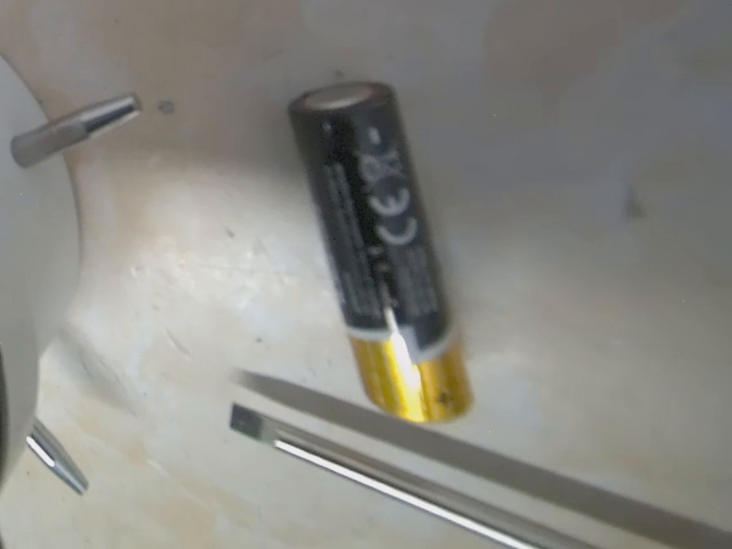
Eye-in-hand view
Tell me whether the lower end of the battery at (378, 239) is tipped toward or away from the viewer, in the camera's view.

Away

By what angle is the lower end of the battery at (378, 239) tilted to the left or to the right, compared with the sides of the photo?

Right by 14°

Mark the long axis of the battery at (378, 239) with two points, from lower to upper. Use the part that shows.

(424, 422) and (339, 83)

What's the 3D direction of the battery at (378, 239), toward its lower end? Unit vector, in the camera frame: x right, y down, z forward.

(0.12, 0.87, 0.48)

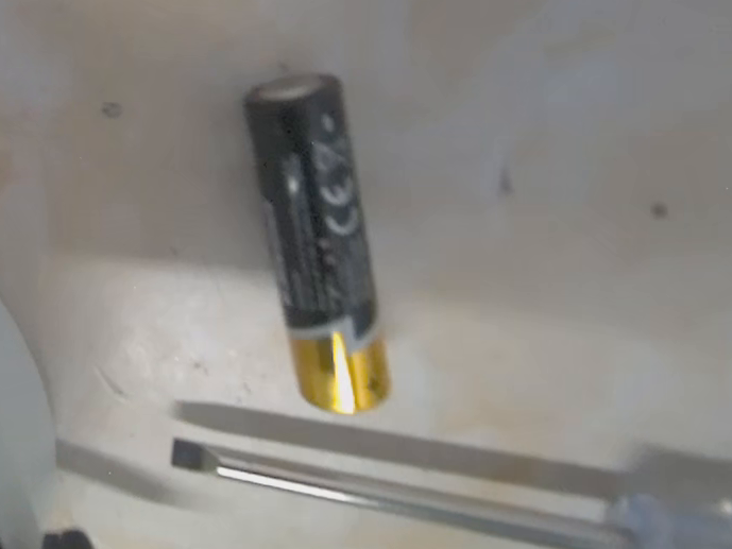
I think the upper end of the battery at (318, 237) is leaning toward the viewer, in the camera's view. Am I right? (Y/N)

Y

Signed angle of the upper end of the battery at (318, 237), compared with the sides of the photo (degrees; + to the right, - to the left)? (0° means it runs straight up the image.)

-10

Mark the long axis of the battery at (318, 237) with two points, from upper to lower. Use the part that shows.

(288, 75) and (350, 413)

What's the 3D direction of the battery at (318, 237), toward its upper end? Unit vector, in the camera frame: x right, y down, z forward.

(-0.11, -0.90, -0.42)

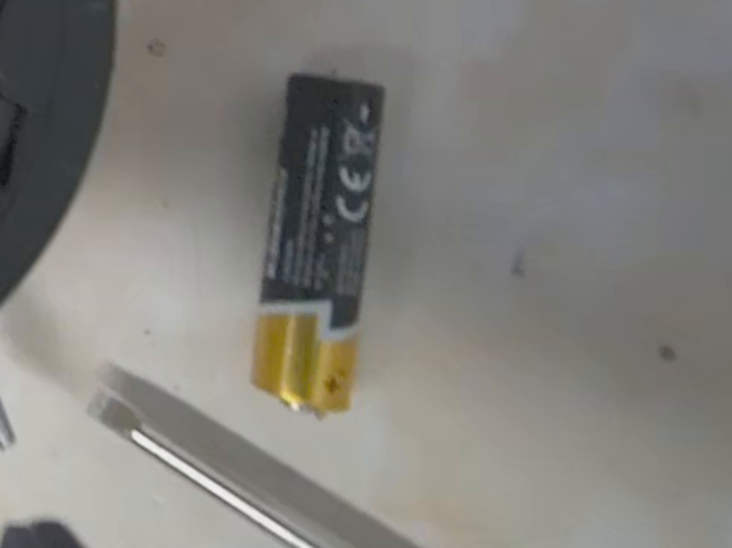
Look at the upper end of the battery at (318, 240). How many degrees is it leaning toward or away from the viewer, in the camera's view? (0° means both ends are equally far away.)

Toward by 5°

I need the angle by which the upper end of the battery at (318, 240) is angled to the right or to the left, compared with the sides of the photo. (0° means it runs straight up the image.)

Right by 7°

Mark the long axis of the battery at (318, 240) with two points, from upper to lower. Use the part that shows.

(339, 77) and (296, 409)

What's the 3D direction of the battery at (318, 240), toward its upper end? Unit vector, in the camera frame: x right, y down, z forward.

(0.19, -0.98, -0.10)

